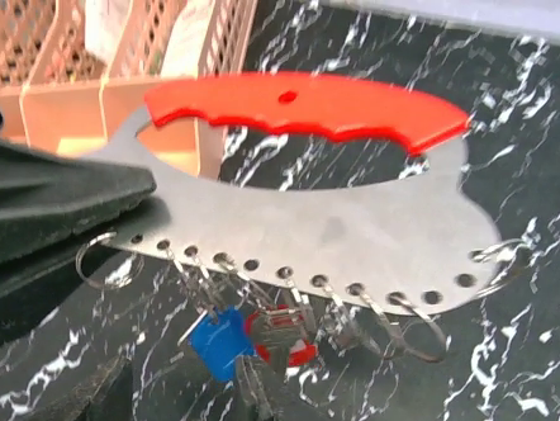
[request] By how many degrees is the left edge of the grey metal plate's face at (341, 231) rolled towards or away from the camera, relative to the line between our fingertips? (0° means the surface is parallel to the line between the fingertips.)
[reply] away by 16°
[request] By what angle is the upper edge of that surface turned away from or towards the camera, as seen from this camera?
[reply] away by 38°
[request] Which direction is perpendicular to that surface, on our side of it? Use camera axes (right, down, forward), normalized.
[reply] [-0.13, -0.64, -0.75]
